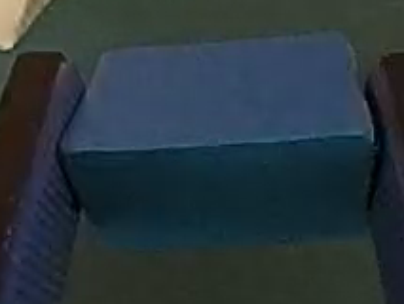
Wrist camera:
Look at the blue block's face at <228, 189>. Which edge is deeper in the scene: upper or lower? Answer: The lower edge.
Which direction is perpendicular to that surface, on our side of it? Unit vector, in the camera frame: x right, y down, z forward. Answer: x=0.05, y=0.74, z=-0.68
